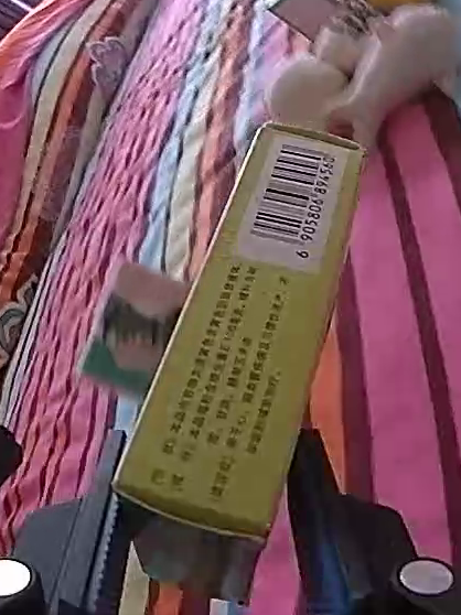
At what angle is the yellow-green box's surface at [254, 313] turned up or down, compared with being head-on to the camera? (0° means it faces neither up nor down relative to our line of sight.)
35° up

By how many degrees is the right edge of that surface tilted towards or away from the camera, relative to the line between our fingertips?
6° towards the camera

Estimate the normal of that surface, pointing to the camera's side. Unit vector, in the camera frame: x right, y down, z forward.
[-0.08, -0.57, -0.81]

